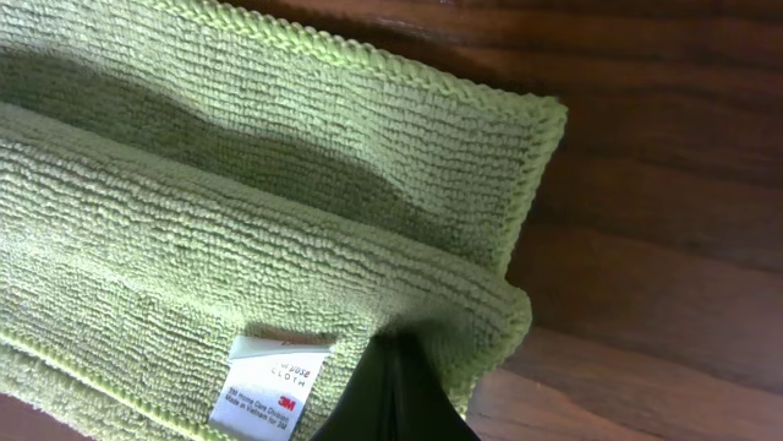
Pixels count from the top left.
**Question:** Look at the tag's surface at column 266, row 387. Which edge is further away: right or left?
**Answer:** The left edge

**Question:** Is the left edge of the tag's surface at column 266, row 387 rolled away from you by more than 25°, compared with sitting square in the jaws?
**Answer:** No

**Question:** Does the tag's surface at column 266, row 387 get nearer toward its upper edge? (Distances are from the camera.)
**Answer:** Yes

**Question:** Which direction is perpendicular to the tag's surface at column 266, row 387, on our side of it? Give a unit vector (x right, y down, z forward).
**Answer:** [-0.25, 0.29, -0.92]

